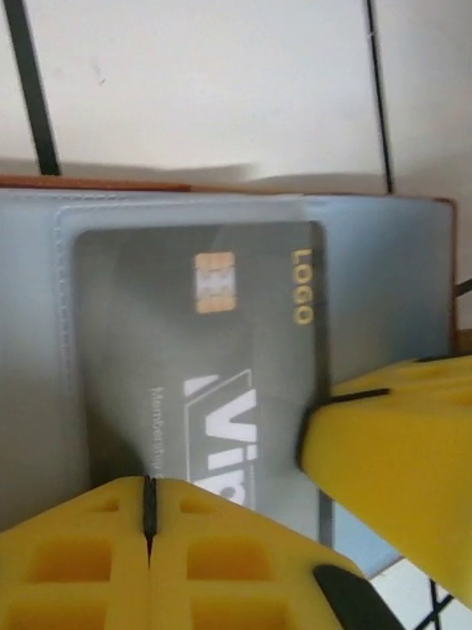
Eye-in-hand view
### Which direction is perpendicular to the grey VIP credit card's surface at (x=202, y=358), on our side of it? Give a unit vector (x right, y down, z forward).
x=0.62, y=0.08, z=-0.78

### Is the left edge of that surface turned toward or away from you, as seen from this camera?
Toward

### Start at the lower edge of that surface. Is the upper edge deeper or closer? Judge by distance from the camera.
Closer

